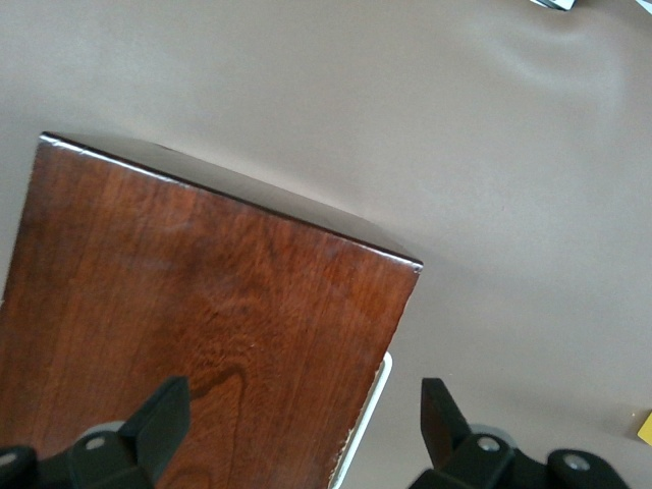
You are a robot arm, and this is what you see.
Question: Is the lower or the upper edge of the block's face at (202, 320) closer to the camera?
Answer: Upper

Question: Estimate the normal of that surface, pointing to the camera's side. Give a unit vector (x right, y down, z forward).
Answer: x=0.11, y=0.21, z=-0.97

